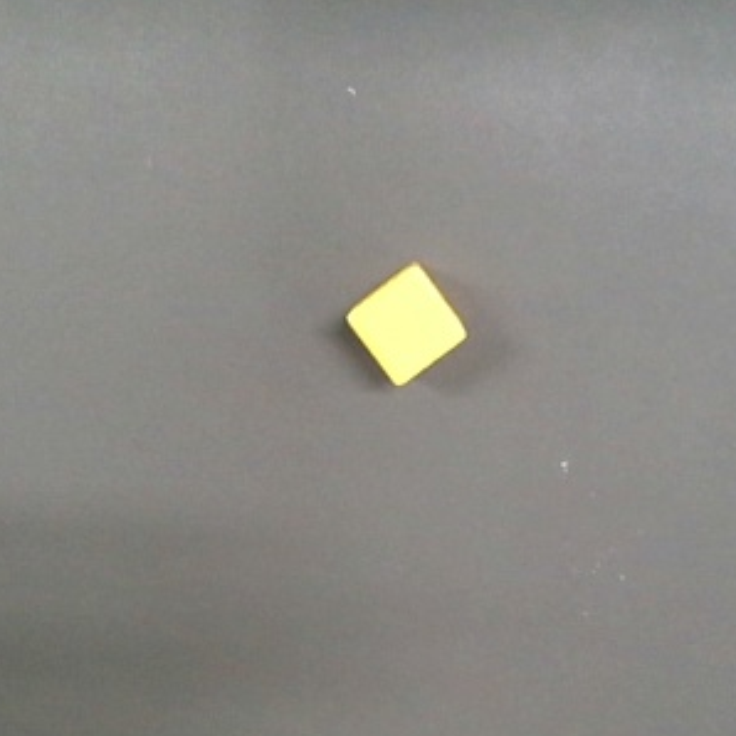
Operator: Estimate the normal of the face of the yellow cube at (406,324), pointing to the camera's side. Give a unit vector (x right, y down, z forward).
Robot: (0.00, 0.07, -1.00)
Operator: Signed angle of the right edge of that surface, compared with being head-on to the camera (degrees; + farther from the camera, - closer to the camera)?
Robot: 2
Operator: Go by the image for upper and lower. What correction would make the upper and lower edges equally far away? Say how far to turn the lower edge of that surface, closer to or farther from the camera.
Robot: Turn it closer to the camera by 1°.
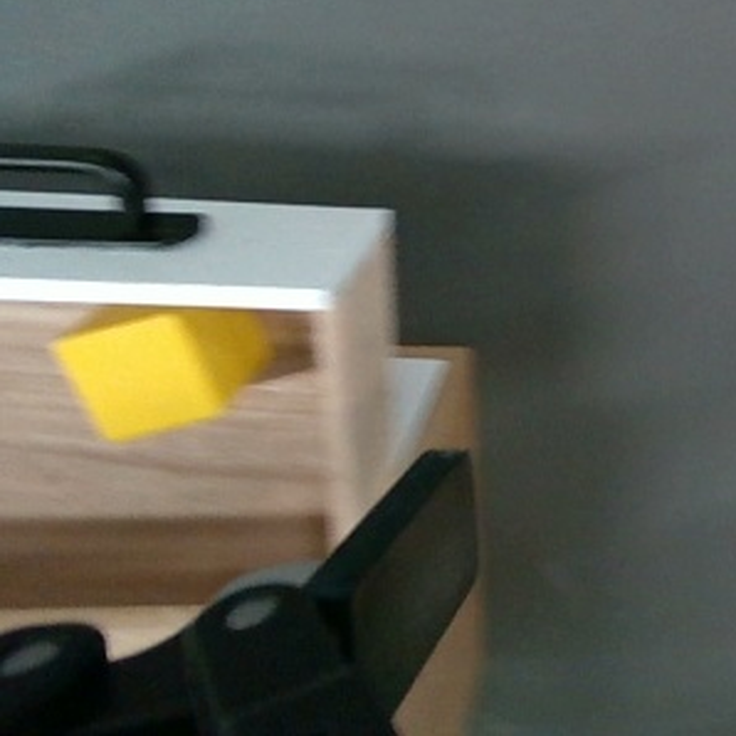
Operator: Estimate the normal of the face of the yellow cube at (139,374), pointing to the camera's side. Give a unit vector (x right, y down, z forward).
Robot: (-0.26, 0.57, -0.78)
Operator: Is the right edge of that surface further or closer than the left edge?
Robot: Closer.
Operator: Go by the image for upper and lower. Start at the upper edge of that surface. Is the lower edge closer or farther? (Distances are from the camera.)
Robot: Farther.
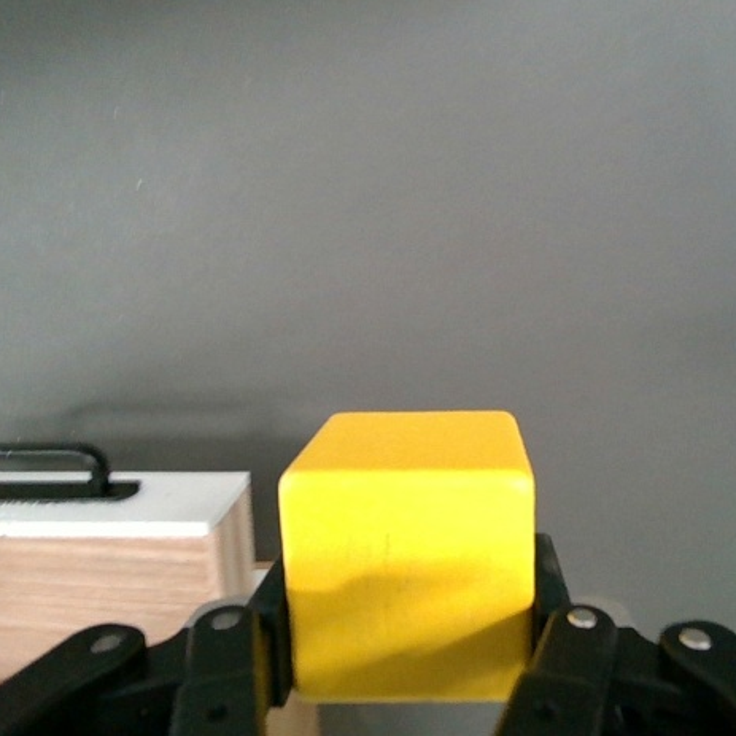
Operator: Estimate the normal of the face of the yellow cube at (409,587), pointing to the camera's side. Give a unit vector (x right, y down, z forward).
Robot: (-0.16, 0.12, -0.98)
